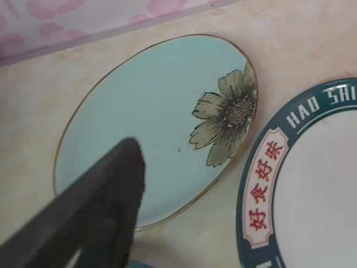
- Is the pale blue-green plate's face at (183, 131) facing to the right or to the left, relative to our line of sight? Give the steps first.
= Normal (right, down, forward): [-0.43, -0.50, -0.76]
Result: To the left.
